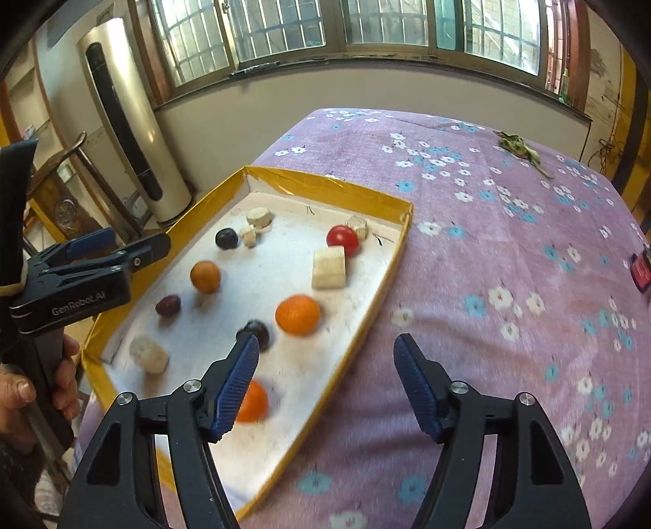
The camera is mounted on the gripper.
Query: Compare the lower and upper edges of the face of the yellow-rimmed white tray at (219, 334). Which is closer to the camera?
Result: the lower edge
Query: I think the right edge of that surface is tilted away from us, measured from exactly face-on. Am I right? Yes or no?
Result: no
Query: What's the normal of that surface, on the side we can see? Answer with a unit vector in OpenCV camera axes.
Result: (-0.07, -0.62, -0.78)
